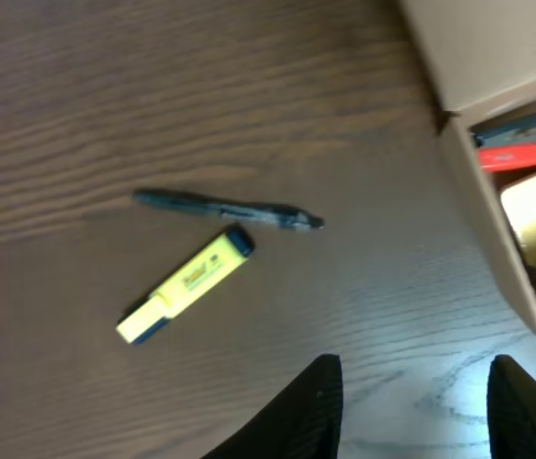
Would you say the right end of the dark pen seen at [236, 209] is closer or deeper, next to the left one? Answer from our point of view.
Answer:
Closer
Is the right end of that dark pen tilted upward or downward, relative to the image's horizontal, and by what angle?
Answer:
Downward by 8°
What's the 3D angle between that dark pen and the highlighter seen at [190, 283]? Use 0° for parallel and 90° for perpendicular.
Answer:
48°
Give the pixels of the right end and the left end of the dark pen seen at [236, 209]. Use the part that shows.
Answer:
[324, 222] and [133, 195]
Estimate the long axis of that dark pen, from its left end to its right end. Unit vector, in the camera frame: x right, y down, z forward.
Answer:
(0.94, 0.14, -0.30)
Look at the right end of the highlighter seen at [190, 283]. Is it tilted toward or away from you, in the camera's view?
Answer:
Toward me
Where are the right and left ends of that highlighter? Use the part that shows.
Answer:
[248, 235] and [125, 338]
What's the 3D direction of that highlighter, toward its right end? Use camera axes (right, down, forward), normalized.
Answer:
(0.72, -0.64, -0.28)
